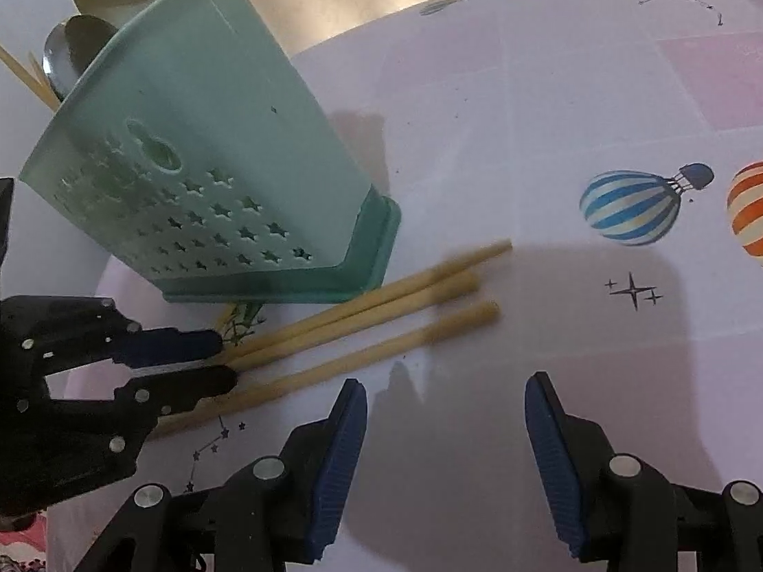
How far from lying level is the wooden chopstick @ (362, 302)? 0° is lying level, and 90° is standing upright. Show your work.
Ends: right (512, 244); left (214, 361)
Axis, left to right (right, down, forward): [0.89, -0.35, -0.28]
Up: [-0.47, -0.50, -0.73]
Result: 2 deg
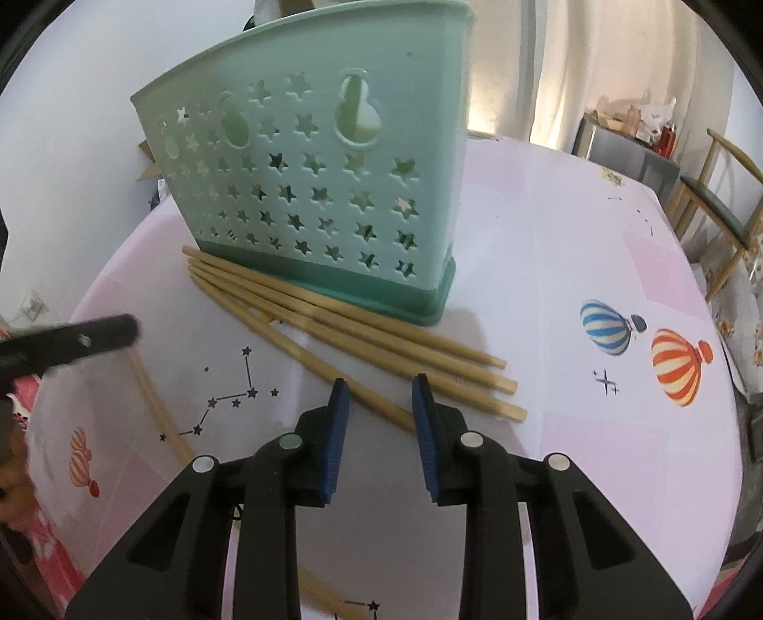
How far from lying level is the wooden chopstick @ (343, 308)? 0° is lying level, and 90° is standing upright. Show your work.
Ends: left (182, 249); right (505, 366)
Axis, right to left (right, down, forward): [-0.92, -0.32, 0.22]
Up: [-0.05, -0.61, -0.79]
Result: 4 deg
